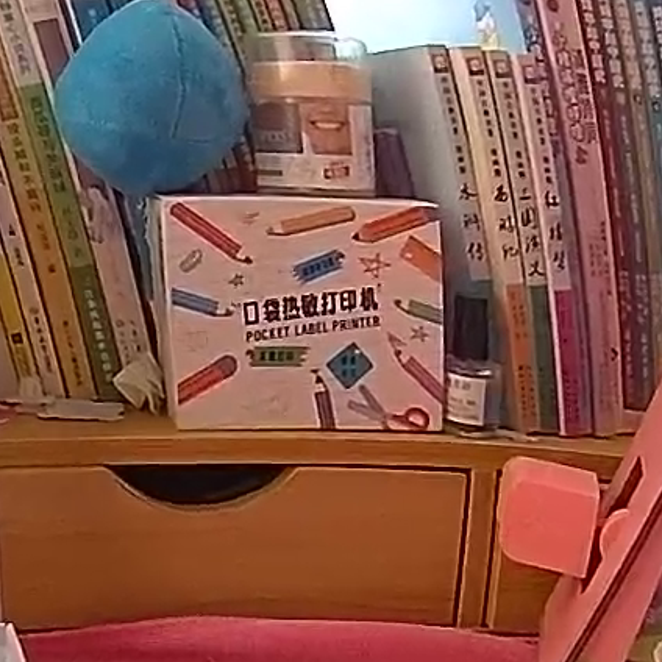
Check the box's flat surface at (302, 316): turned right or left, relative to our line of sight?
Right
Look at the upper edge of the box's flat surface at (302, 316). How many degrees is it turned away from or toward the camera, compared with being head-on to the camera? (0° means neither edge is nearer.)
5 degrees toward the camera
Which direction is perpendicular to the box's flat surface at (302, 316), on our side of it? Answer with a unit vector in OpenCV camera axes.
[0.26, 0.11, -0.96]
